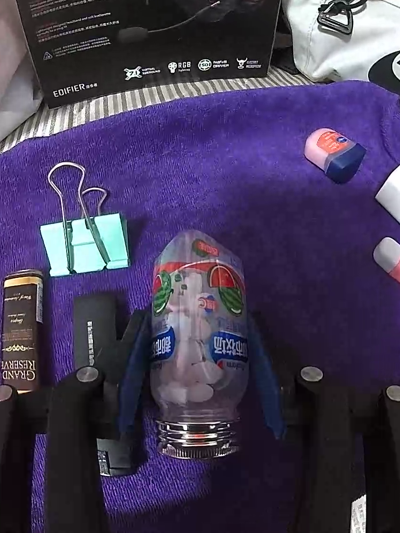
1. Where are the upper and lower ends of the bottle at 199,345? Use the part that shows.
196,230 and 202,459
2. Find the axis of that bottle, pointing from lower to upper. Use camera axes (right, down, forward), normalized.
[-0.03, -0.94, 0.34]
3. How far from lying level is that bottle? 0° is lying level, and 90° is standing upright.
5°
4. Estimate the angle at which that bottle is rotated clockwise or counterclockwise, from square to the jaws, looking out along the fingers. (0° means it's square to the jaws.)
2° counterclockwise
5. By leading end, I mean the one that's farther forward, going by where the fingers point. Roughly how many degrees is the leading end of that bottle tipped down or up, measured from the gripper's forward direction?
51° up
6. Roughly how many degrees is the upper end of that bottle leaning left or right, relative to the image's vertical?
1° left
